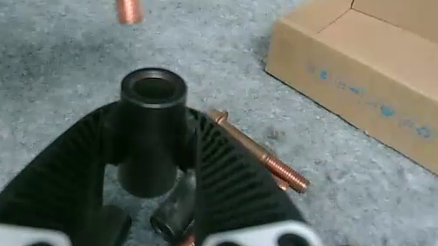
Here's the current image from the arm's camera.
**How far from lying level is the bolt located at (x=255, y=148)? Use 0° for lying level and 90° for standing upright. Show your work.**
Ends: right (x=305, y=190); left (x=210, y=110)
Axis, left to right (right, down, forward): x=0.73, y=0.61, z=-0.30
Up: x=0.09, y=-0.65, z=-0.75
Result: 6 degrees.

